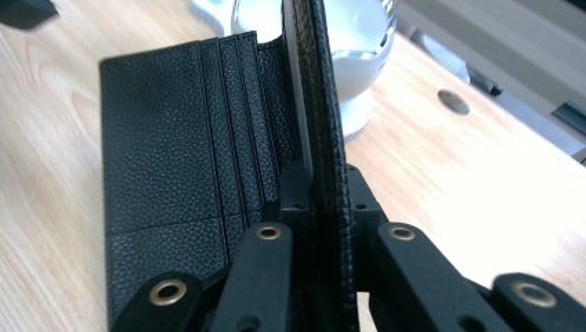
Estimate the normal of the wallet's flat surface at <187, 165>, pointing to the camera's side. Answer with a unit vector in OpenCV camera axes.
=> x=0.04, y=-0.21, z=-0.98
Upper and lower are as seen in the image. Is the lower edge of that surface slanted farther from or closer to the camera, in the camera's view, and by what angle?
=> closer to the camera by 13°
